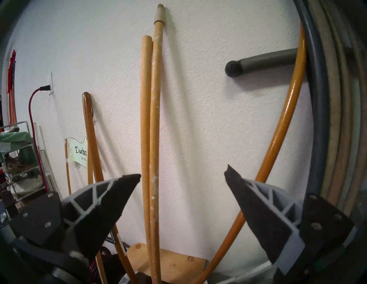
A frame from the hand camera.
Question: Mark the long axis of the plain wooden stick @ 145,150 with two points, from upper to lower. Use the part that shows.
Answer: 147,35 and 150,269

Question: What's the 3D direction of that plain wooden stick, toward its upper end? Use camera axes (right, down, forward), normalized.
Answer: [0.00, -1.00, -0.02]

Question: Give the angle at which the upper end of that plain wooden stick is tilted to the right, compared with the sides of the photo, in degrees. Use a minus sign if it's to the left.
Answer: -1

